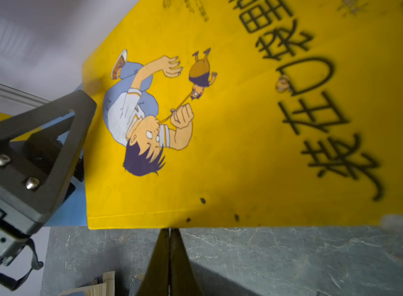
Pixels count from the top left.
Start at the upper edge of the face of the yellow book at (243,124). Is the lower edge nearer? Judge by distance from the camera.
Yep
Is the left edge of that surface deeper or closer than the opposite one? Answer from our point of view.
Deeper
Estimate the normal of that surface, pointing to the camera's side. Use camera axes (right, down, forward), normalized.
(-0.43, -0.11, -0.90)
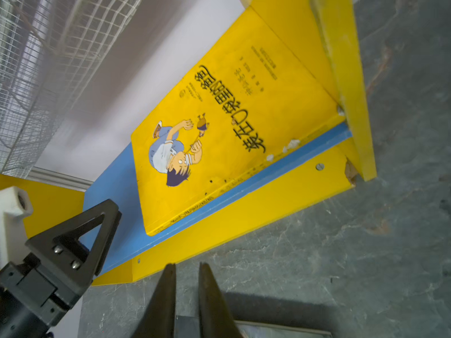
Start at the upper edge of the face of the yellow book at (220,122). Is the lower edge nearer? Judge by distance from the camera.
Yep
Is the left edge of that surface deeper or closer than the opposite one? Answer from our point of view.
Deeper
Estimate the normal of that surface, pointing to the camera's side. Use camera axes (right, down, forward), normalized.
(-0.51, -0.21, -0.84)
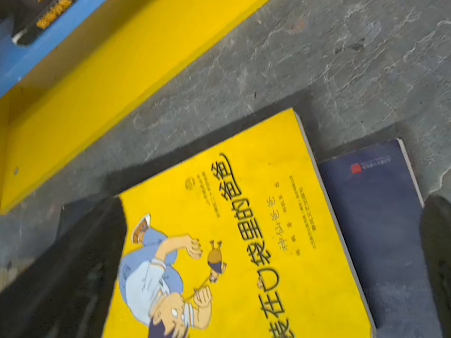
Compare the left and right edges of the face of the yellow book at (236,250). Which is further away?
Left
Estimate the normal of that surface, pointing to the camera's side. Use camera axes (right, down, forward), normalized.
(-0.48, -0.07, -0.88)
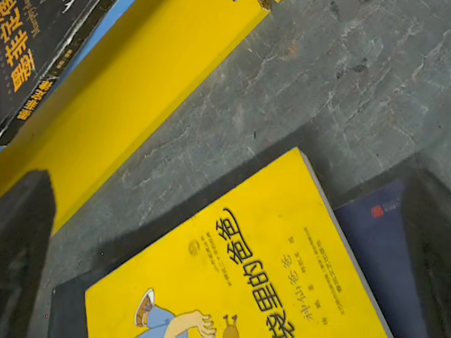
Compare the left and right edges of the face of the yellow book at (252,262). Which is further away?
Left
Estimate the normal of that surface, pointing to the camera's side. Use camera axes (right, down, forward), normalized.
(-0.49, -0.09, -0.87)
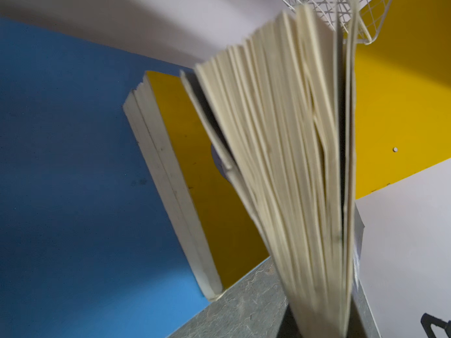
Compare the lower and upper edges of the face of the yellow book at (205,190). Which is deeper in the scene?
Upper
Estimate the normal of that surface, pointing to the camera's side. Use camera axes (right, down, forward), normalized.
(0.58, -0.32, -0.75)
